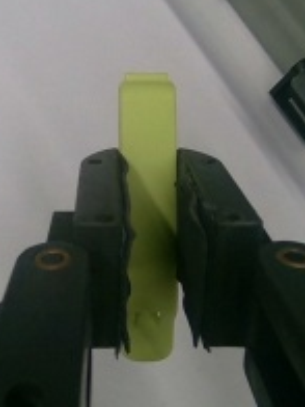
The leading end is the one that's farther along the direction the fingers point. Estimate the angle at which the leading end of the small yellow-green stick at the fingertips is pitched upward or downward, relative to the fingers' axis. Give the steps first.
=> Ends: upper (151,74); lower (155,360)
Axis, lower to upper (right, down, forward): x=-0.01, y=-0.99, z=-0.15
Fingers: x=-0.09, y=-0.40, z=0.91
Result: Upward by 75 degrees
